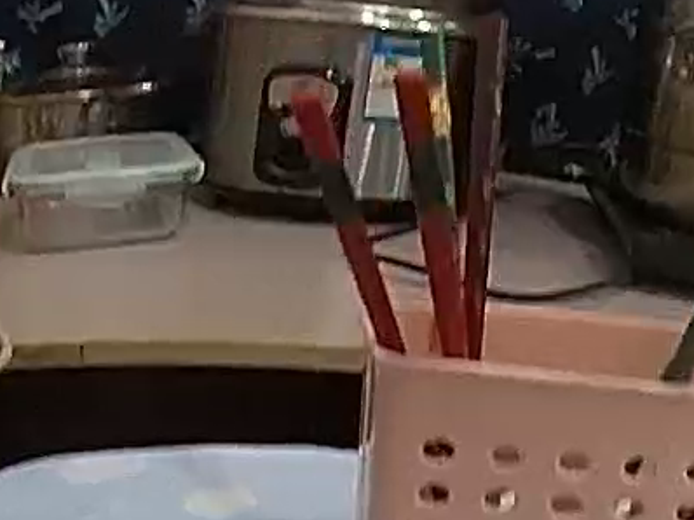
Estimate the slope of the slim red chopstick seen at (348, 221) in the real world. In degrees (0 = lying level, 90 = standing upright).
66°.
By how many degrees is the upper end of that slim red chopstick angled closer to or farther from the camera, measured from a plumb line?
12° closer to the camera.
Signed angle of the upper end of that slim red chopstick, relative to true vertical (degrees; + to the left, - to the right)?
21
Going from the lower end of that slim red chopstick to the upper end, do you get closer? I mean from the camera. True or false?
True.
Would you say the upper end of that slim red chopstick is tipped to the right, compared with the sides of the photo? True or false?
False.
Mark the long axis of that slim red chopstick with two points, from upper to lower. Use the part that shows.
(301, 89) and (395, 356)
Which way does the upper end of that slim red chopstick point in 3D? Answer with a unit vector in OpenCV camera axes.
[-0.30, -0.86, -0.41]
